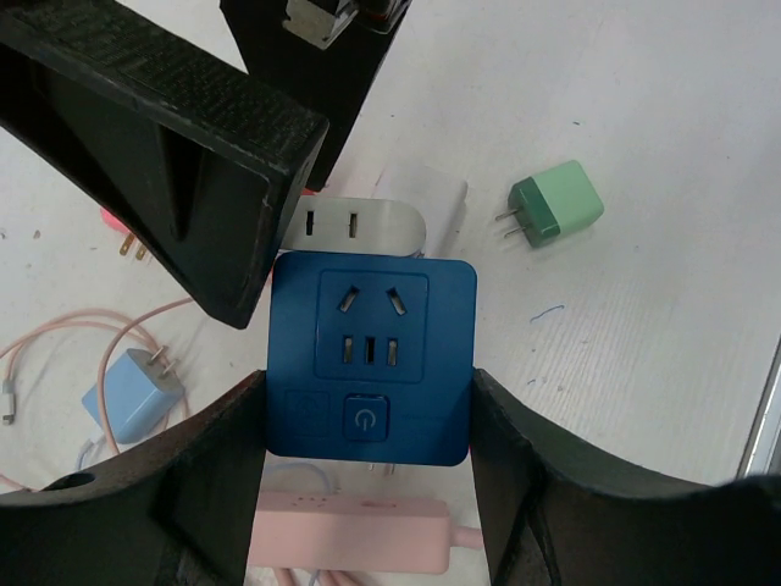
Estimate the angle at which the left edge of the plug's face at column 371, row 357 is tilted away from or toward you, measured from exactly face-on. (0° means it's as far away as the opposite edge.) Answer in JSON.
{"direction": "away", "degrees": 5}

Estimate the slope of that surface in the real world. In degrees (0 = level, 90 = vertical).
8 deg

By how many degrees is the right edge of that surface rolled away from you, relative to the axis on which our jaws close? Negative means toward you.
-3

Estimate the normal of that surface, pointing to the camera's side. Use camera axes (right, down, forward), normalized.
[-0.05, -0.07, -1.00]

